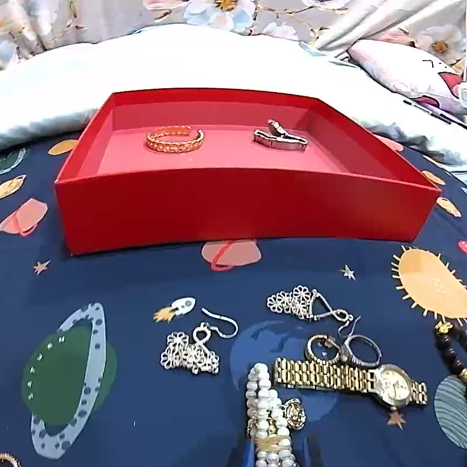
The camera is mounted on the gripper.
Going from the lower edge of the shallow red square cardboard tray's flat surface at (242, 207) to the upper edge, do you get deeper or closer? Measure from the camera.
closer
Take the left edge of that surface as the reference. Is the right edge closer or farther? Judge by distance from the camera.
farther
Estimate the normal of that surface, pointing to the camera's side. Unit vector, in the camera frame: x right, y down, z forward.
x=0.19, y=0.61, z=-0.77
